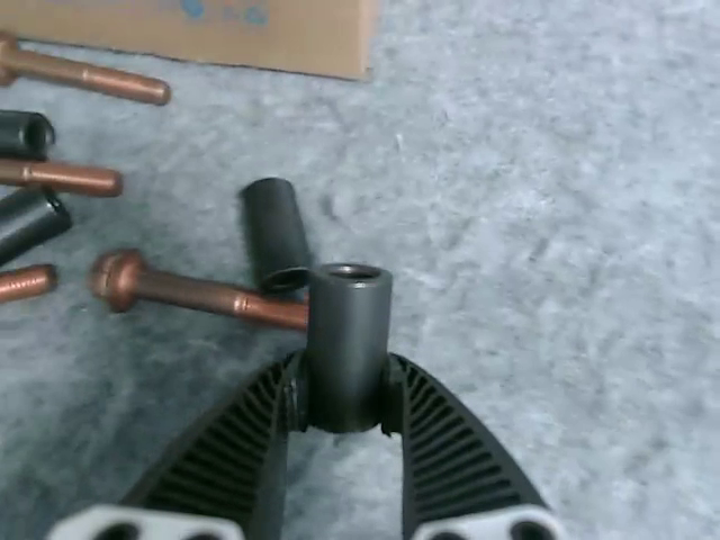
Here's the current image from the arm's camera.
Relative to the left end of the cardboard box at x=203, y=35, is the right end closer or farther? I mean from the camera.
closer
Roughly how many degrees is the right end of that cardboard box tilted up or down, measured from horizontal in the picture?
down by 4°
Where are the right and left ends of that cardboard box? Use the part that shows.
x=374, y=48 and x=0, y=24
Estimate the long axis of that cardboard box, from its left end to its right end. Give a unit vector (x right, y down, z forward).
[0.98, 0.13, -0.15]
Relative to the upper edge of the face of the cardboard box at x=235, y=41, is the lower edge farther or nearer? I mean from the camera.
farther
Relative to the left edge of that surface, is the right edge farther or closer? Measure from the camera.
closer
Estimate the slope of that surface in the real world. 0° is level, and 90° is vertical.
88°
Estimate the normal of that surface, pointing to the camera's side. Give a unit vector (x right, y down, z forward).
[-0.17, 0.92, -0.35]
